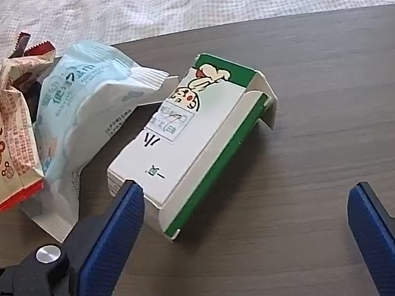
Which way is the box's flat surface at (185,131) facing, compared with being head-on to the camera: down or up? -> Up
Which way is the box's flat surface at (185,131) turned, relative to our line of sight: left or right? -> Left
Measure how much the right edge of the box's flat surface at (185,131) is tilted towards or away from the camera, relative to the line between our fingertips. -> Towards by 12 degrees
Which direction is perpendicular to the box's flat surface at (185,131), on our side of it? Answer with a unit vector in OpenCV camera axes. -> x=-0.32, y=-0.51, z=-0.80
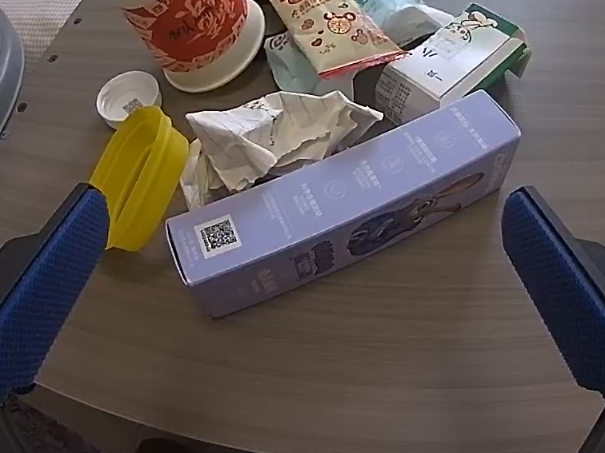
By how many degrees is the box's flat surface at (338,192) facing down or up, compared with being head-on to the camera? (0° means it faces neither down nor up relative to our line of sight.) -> Up by 30 degrees
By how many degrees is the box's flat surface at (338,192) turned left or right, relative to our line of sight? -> Left by 2 degrees
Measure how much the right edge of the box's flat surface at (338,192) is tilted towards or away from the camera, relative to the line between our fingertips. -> Towards by 5 degrees
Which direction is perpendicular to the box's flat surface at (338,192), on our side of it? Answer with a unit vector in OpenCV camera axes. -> x=-0.09, y=-0.45, z=-0.89
